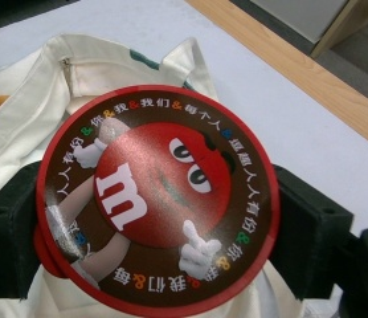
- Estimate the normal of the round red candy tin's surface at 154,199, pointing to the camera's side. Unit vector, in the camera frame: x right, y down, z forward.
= x=0.21, y=-0.37, z=-0.91
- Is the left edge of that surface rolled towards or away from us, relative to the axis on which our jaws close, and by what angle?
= towards by 1 degree
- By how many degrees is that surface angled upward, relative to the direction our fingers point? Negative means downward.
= 39
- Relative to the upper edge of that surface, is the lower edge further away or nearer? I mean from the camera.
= nearer
